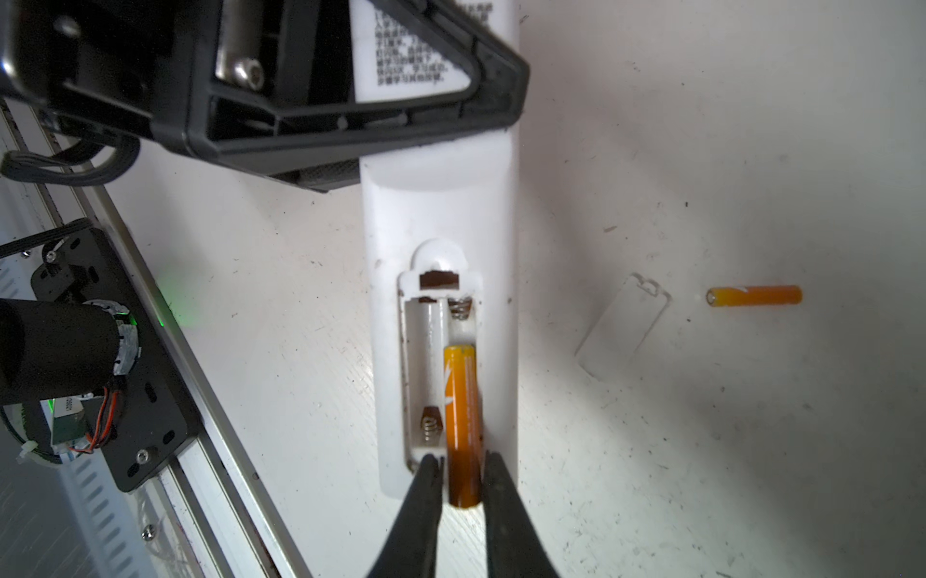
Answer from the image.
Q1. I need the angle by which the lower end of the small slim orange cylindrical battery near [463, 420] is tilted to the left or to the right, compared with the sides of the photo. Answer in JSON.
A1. {"direction": "right", "degrees": 4}

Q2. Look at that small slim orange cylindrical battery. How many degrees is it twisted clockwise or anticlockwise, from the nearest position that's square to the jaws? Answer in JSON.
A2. {"direction": "anticlockwise", "degrees": 4}

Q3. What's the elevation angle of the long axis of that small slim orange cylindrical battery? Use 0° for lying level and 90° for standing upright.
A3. 0 degrees

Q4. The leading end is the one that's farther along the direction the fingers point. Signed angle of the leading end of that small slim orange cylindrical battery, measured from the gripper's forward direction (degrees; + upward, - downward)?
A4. 55

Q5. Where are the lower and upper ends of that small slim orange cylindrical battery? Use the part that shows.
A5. [468, 507] and [458, 345]

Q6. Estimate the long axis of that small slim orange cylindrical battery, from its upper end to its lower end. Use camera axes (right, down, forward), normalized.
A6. [0.07, 0.99, -0.13]

